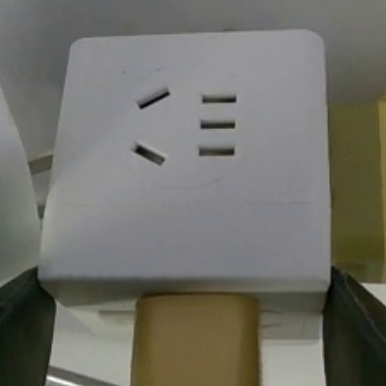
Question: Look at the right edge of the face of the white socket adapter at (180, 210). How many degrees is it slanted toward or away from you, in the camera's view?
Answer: Toward me by 7 degrees.

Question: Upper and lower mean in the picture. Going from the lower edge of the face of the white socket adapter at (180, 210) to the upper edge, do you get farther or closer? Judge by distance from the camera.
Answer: Farther.

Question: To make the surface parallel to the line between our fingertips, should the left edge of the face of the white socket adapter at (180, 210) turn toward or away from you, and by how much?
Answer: Turn it toward me by 3 degrees.

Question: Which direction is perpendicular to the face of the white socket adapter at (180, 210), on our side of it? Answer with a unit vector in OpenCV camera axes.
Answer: (-0.09, -0.46, -0.88)

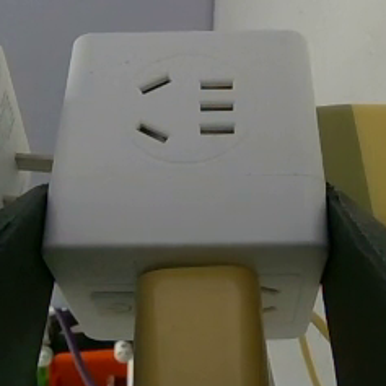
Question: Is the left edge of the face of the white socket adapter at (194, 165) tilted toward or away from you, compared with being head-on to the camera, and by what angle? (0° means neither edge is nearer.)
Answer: 0 degrees.

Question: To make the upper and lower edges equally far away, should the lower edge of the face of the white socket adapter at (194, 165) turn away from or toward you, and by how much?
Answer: Turn it away from me by 32 degrees.

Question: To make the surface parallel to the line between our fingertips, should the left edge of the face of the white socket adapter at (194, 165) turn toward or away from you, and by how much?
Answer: Turn it away from me by 2 degrees.

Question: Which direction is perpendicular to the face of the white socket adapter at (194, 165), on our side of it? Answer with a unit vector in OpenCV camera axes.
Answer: (-0.01, -0.49, -0.87)

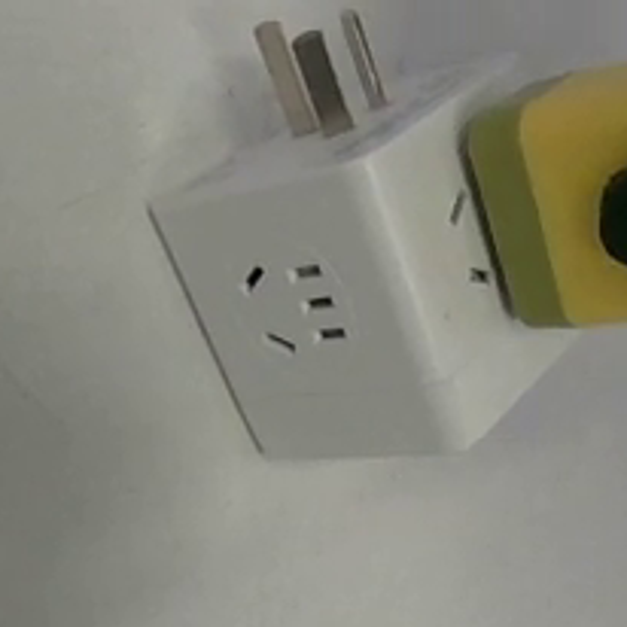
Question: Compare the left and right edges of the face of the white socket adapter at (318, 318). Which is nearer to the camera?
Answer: The right edge.

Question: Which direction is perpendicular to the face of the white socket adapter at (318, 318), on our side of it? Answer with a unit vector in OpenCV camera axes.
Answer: (-0.57, 0.44, -0.69)

